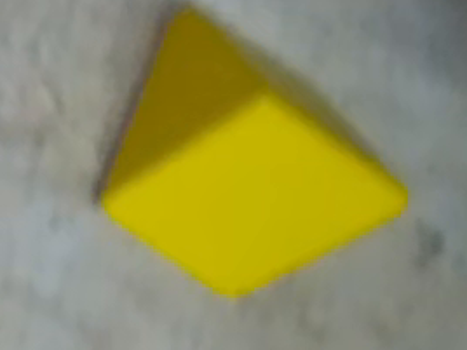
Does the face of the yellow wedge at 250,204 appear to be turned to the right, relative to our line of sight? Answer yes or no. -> Yes.
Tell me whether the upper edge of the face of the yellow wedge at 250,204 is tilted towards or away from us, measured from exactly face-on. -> Towards.
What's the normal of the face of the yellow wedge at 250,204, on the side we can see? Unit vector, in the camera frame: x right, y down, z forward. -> [0.33, 0.54, -0.77]
